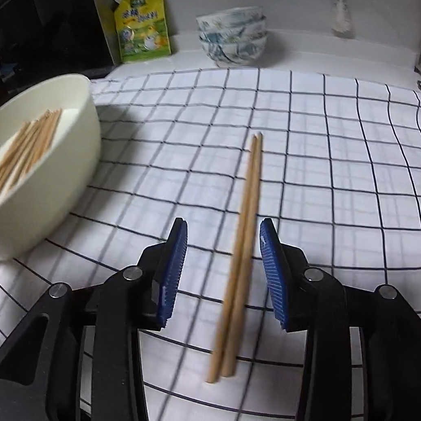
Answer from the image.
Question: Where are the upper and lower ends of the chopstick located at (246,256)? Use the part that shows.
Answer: (260,133) and (227,376)

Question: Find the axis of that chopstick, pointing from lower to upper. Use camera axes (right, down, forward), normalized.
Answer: x=0.19, y=-0.83, z=0.52

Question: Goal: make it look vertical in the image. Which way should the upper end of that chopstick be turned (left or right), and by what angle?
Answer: Turn it left by 8 degrees

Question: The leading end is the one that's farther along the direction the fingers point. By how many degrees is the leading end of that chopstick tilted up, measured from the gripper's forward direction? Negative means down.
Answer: 34

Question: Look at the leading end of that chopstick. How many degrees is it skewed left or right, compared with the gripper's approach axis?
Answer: Right by 11 degrees

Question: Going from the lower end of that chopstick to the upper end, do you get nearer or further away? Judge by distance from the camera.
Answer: Further away

